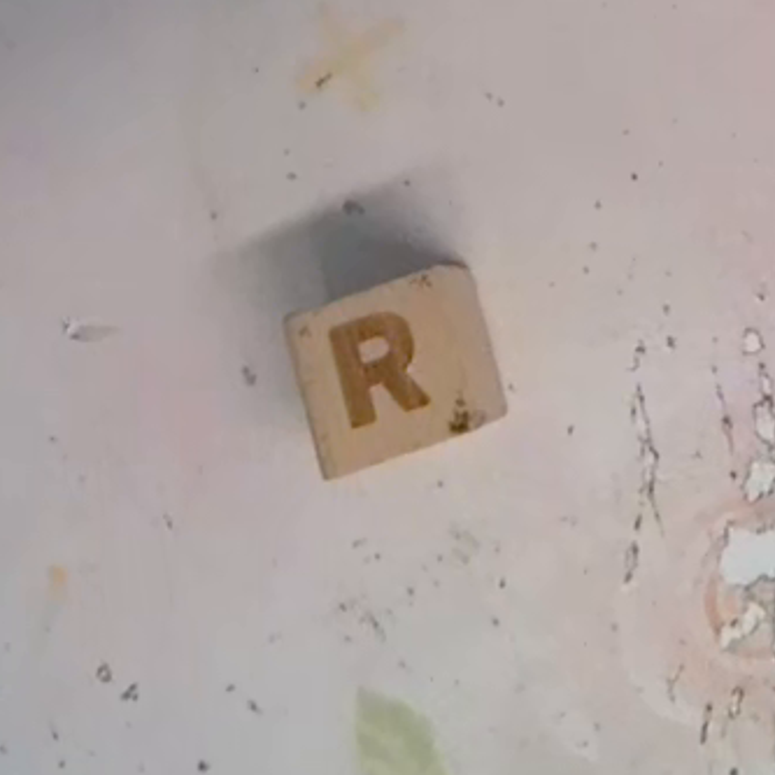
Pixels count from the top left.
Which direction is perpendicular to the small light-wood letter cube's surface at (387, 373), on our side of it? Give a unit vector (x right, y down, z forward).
(-0.24, 0.05, -0.97)
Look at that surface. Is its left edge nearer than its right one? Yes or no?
no
